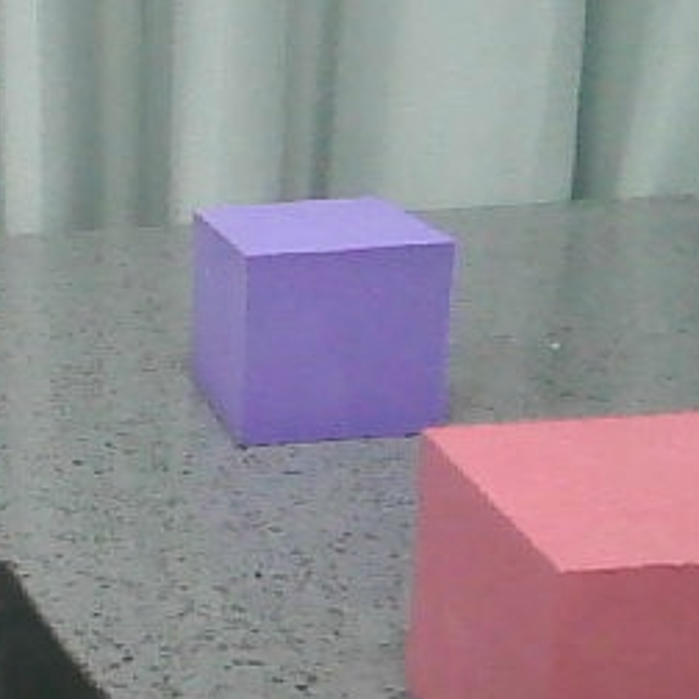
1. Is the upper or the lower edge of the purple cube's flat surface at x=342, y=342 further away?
The lower edge.
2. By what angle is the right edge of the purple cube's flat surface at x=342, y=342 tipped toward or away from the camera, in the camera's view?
Away from the camera by 20°.
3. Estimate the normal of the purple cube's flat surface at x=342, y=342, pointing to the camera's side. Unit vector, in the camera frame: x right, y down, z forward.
[0.33, 0.33, -0.88]
